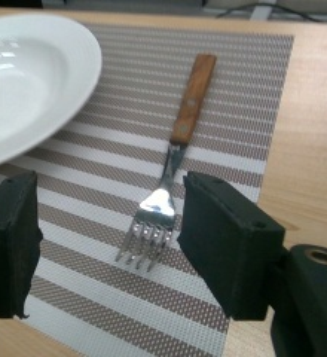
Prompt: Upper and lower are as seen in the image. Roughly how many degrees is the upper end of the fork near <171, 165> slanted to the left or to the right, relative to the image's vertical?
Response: To the right by 18 degrees

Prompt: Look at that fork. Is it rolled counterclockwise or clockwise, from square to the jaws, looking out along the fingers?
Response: Clockwise

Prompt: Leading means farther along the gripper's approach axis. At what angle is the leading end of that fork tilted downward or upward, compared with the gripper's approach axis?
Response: Upward by 42 degrees

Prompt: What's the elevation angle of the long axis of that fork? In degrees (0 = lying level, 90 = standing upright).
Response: 3 degrees

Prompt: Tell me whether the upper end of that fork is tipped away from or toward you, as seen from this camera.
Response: Away from me

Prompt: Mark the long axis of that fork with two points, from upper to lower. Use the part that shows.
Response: <206, 54> and <137, 269>

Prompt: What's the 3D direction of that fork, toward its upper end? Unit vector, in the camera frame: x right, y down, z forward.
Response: [0.26, -0.80, 0.54]

